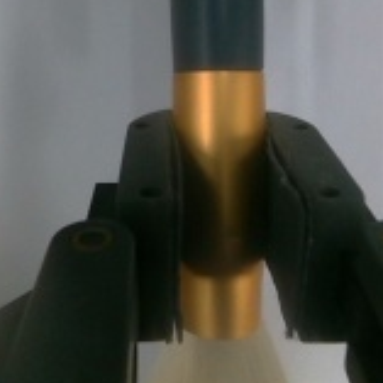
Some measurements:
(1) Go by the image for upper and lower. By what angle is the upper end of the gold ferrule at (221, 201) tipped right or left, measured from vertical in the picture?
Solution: 0°
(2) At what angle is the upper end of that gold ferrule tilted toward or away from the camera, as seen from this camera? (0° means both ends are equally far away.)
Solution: 14° toward
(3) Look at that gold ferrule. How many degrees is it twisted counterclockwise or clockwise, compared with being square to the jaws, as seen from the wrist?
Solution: 1° counterclockwise
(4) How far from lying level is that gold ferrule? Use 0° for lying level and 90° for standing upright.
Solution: 7°
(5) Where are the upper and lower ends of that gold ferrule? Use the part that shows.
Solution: (220, 72) and (221, 338)
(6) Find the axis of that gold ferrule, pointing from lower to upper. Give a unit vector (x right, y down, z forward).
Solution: (-0.01, -0.98, -0.21)
